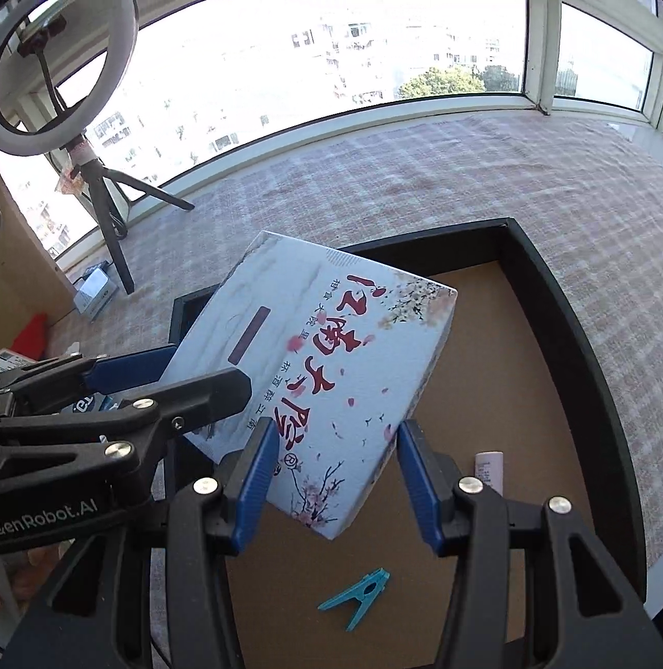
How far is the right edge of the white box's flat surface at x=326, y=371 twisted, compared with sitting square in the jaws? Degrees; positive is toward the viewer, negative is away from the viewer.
13

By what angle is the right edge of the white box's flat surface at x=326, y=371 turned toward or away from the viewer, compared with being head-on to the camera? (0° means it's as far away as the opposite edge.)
Toward by 15°

